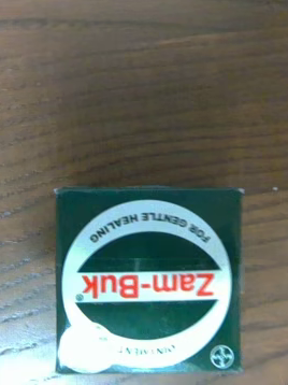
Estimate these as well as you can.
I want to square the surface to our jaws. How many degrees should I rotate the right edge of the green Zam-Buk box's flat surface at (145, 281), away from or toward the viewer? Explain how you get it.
Normal (right, down, forward): x=0.03, y=0.01, z=-1.00
Line between the fingertips: x=1.00, y=0.01, z=-0.04
Result: Turn it toward the viewer by 4°
